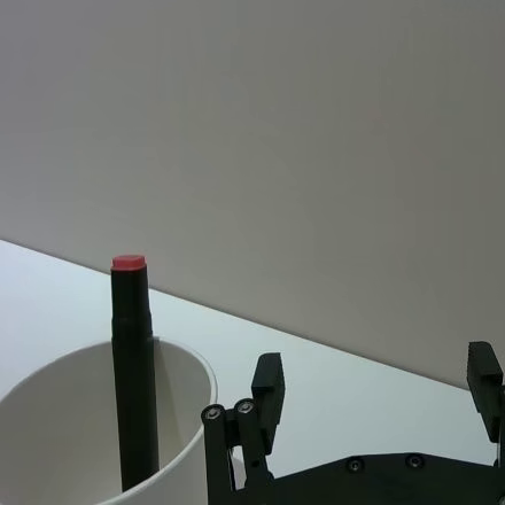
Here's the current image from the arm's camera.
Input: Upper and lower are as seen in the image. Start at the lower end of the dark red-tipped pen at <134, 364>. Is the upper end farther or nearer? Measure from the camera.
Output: Nearer.
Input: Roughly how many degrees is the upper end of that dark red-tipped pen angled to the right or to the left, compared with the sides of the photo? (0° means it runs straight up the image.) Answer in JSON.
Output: {"direction": "left", "degrees": 4}
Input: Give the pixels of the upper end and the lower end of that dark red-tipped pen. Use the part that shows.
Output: <127, 255> and <141, 485>
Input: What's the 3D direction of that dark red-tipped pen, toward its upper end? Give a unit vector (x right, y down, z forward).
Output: x=-0.02, y=-0.98, z=-0.20
